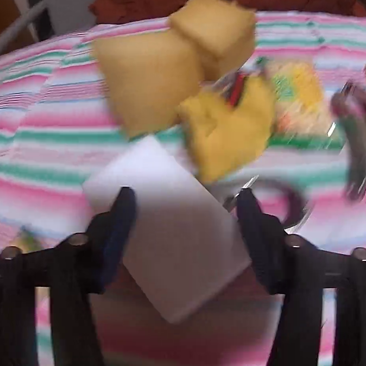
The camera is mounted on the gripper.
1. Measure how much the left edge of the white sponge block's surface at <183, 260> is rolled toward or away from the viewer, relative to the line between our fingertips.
Away from the viewer by 7°
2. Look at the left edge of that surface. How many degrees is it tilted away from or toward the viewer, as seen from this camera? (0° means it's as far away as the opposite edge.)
Away from the viewer by 7°
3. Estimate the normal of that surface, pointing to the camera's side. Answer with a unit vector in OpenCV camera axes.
[-0.12, -0.23, -0.97]
